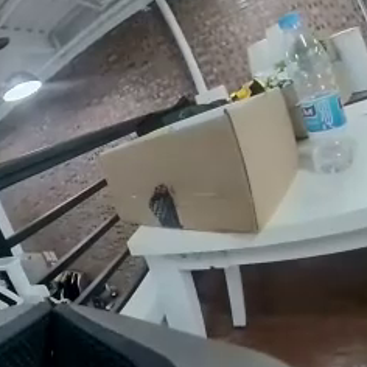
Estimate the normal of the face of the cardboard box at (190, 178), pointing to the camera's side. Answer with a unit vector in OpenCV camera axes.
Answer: (-0.52, 0.42, -0.75)
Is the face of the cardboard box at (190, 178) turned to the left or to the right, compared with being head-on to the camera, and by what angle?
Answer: 33° left
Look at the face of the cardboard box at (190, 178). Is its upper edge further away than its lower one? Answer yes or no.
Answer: No
